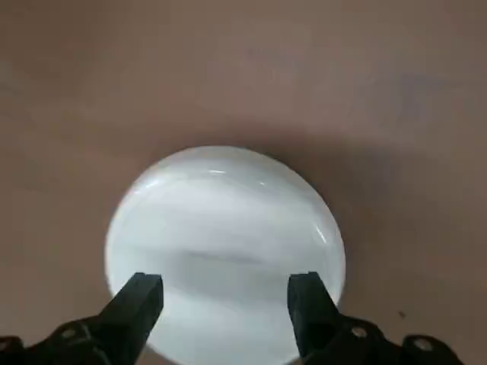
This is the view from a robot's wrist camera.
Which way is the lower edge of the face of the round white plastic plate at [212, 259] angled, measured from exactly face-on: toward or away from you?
Away
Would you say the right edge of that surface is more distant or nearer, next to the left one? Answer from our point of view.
Nearer
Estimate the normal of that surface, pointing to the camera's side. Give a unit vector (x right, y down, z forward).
[-0.17, 0.20, -0.96]
